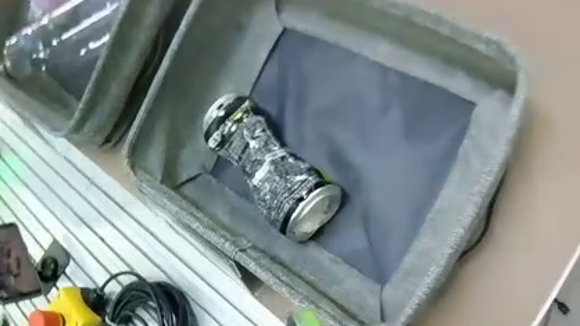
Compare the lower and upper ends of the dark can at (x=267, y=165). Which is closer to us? Lower.
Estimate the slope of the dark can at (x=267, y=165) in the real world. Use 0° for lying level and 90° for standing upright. 3 degrees.
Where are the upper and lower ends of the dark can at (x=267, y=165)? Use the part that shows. (x=213, y=103) and (x=320, y=229)
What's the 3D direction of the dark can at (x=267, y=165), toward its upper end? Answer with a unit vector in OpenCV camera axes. (-0.61, -0.69, 0.39)
